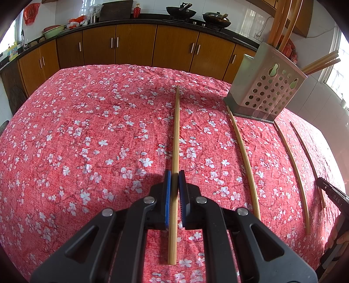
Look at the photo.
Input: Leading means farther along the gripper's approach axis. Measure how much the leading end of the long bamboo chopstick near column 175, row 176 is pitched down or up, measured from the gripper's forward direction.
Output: 36 degrees up
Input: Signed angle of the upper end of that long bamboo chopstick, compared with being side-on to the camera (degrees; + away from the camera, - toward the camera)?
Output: 41
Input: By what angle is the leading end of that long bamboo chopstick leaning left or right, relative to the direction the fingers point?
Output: 3 degrees right
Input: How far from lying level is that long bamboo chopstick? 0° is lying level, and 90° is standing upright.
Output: 0 degrees
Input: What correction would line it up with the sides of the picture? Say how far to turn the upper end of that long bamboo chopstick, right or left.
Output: turn it 2 degrees left
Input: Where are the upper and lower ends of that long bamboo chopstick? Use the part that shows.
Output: column 177, row 85 and column 171, row 265
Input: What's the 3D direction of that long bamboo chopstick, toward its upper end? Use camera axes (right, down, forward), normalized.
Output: [0.03, -0.78, 0.63]
